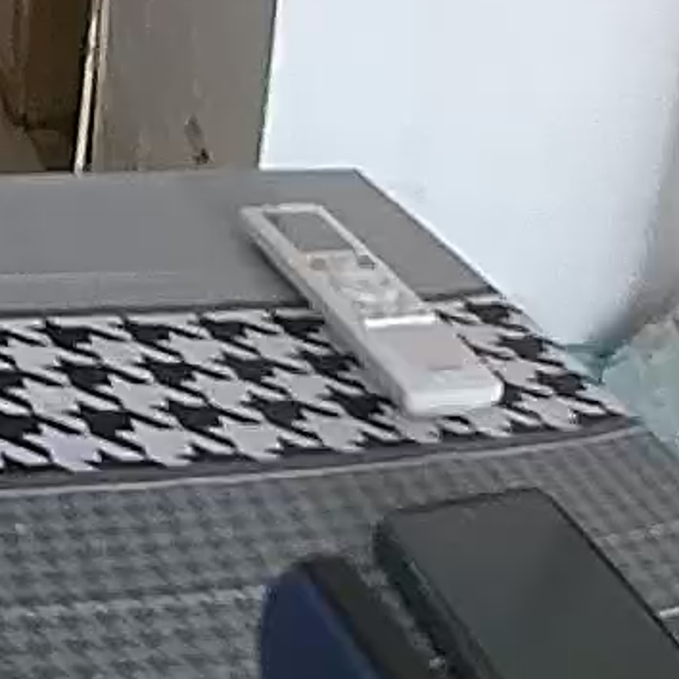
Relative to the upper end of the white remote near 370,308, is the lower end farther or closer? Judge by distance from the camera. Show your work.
Ends: lower 479,424; upper 257,195
Axis, upper to lower (right, down, forward): x=0.45, y=0.48, z=-0.75
Result: Closer.
